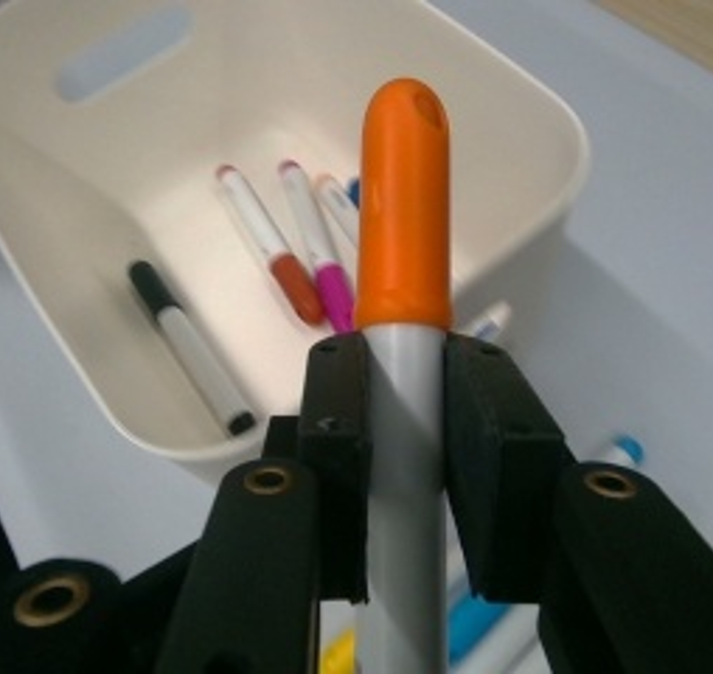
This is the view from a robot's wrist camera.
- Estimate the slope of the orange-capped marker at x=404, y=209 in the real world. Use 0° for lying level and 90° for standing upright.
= 13°.
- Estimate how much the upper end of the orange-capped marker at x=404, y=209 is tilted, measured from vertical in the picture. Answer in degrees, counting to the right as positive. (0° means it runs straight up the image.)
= 0
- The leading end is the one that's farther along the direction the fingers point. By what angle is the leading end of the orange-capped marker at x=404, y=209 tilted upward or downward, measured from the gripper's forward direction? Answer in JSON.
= {"direction": "up", "degrees": 59}
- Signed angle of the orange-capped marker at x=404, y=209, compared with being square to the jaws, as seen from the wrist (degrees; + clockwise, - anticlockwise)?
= 2
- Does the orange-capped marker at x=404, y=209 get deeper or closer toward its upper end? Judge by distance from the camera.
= Deeper.
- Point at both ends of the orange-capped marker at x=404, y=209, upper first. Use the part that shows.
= x=405, y=79 and x=404, y=328
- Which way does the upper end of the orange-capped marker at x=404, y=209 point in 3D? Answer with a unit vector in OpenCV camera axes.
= (0.03, -0.97, 0.23)
